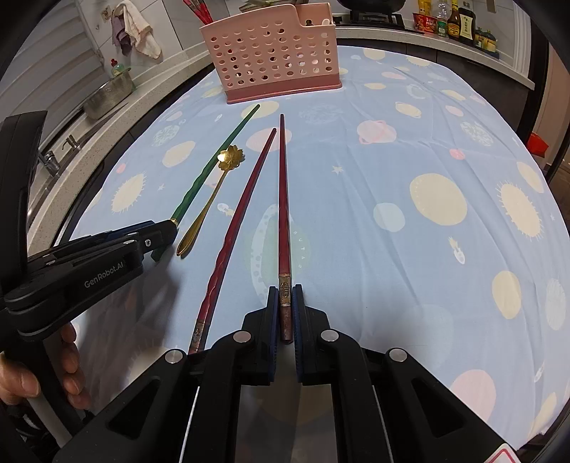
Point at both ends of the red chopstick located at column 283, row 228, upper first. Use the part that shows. column 282, row 114 and column 285, row 343
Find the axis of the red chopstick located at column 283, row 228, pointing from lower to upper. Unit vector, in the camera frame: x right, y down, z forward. x=-0.02, y=-0.83, z=0.56
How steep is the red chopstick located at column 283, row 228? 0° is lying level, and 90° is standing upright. 1 deg
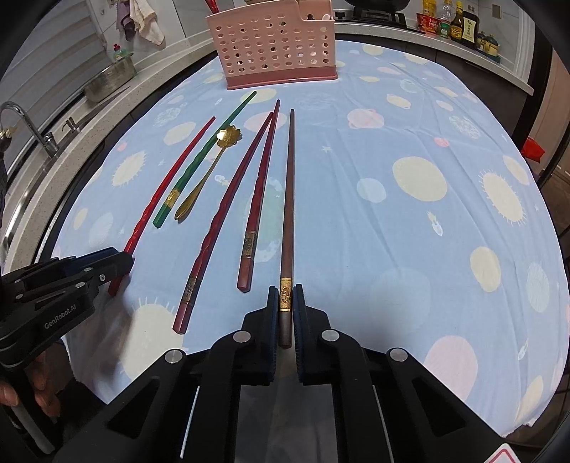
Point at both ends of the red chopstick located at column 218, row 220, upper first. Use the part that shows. column 272, row 112 and column 178, row 333
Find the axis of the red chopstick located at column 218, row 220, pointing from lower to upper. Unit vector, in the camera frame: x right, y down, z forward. x=0.22, y=-0.85, z=0.48
